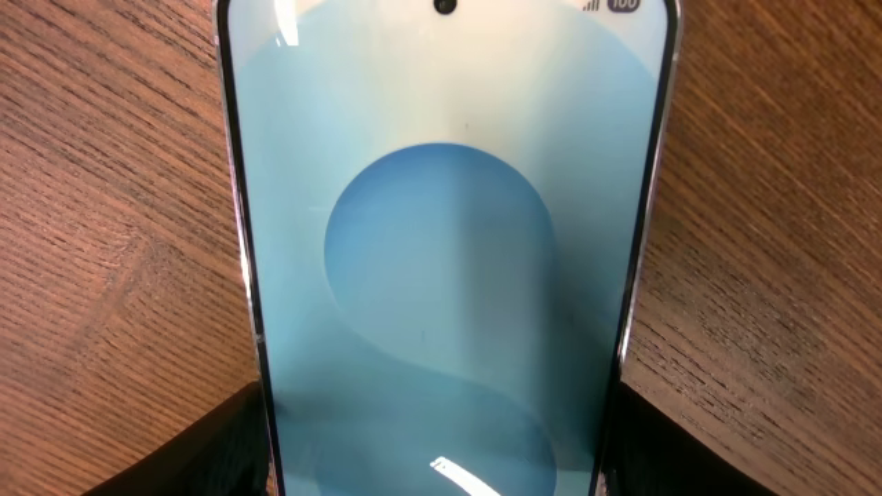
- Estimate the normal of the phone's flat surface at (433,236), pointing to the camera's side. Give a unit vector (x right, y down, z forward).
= [0.03, 0.29, -0.96]
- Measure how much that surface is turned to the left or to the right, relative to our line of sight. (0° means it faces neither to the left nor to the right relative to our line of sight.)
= 1° right.
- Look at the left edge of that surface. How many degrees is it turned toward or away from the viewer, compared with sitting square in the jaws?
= 2° toward.
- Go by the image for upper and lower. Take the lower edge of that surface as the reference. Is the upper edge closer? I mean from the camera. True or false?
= True.
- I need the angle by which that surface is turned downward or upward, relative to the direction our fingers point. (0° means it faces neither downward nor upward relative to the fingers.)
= 9° up.
